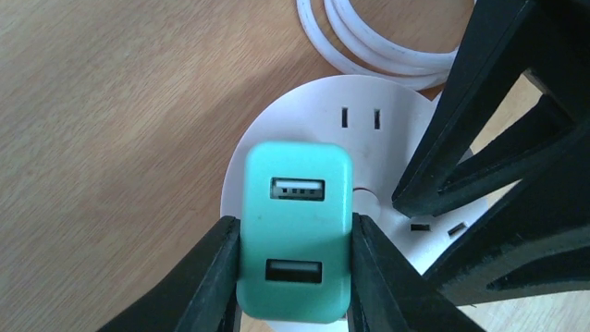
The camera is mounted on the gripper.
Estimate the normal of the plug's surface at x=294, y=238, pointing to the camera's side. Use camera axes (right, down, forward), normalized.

x=-0.02, y=-0.02, z=-1.00

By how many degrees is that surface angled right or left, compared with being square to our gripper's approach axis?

1 deg left

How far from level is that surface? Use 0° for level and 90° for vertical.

4 deg

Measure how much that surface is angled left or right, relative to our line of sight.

2 deg left

